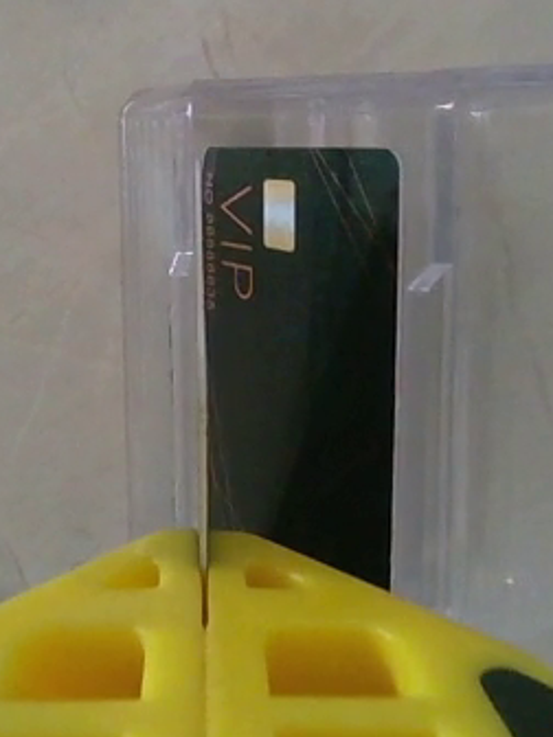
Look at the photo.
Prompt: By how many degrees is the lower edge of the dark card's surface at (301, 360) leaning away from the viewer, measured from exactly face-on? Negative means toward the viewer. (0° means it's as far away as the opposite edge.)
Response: 12

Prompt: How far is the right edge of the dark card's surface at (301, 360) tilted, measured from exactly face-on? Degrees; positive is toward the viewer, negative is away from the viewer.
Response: -4

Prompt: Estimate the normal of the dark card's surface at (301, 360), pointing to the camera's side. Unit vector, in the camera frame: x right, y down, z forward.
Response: x=0.04, y=0.22, z=-0.97

